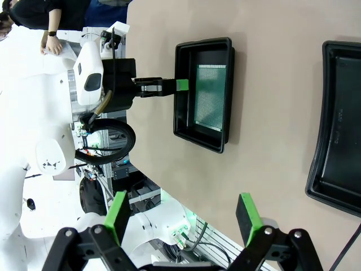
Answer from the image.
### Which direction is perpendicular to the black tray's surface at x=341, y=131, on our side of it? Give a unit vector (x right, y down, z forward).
[-0.75, 0.15, -0.64]

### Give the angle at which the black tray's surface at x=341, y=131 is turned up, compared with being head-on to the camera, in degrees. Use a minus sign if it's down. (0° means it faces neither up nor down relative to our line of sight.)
-7

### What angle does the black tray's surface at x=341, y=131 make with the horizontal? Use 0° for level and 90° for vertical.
4°.

